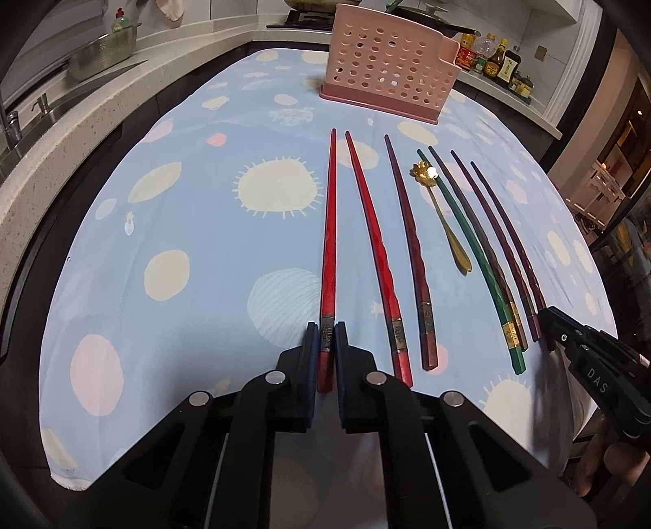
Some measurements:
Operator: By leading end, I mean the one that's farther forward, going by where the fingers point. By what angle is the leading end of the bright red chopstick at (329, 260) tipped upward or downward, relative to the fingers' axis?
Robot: 42° up.
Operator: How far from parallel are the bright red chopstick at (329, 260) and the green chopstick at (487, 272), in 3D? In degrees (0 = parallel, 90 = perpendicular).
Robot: 11°.
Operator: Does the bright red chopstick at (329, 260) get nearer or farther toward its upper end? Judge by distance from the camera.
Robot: Farther.
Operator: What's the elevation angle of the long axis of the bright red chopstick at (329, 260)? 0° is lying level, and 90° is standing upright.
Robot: 1°.
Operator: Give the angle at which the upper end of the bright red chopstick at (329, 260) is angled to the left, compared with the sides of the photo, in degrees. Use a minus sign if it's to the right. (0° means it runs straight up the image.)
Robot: -2
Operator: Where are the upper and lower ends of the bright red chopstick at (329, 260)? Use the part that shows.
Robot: (333, 128) and (324, 392)
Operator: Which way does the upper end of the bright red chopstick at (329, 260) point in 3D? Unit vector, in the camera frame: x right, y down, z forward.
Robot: [0.04, -0.84, 0.54]
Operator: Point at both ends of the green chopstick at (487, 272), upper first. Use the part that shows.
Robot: (436, 177) and (521, 373)
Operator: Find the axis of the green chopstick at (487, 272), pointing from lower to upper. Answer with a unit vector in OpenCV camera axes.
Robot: [-0.15, -0.85, 0.51]
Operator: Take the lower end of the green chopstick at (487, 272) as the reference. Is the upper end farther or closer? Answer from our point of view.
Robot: Farther.
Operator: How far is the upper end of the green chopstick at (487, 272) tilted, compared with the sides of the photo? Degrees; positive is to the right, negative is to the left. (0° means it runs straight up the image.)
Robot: -23
